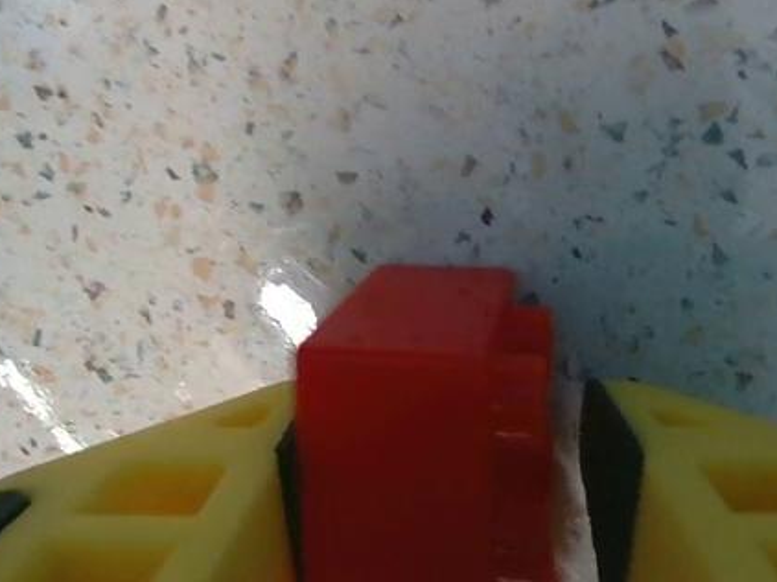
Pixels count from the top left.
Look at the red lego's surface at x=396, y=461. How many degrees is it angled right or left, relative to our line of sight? 10° left
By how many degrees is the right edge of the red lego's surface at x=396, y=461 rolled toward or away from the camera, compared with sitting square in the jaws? 5° toward
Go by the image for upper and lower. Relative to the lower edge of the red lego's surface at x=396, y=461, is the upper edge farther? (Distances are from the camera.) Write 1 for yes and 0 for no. 0
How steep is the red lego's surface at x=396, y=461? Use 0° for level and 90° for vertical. 7°
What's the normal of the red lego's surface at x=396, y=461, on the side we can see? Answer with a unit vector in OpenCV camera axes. (-0.17, 0.30, -0.94)
